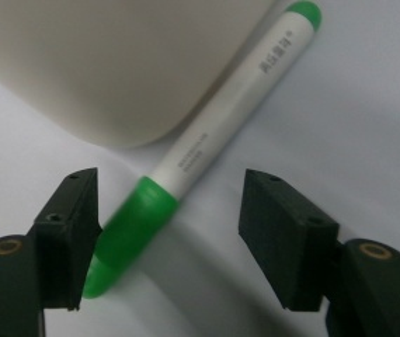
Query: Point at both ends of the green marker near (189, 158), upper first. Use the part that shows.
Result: (316, 6) and (78, 291)
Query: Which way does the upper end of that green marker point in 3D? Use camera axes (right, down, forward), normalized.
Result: x=0.62, y=-0.76, z=0.19
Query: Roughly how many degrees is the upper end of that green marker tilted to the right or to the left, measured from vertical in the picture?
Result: 40° right.
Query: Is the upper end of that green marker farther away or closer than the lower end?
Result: Farther away.
